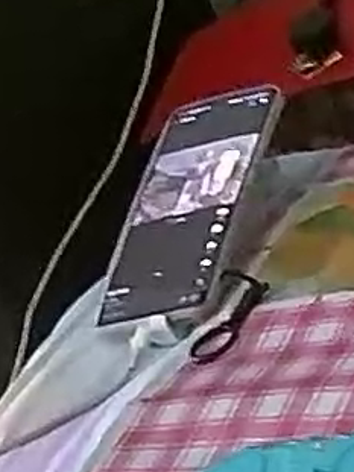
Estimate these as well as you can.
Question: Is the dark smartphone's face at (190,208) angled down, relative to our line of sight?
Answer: no

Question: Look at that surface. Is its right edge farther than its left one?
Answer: no

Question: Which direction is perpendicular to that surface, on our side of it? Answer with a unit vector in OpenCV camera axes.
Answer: x=-0.48, y=-0.59, z=-0.65

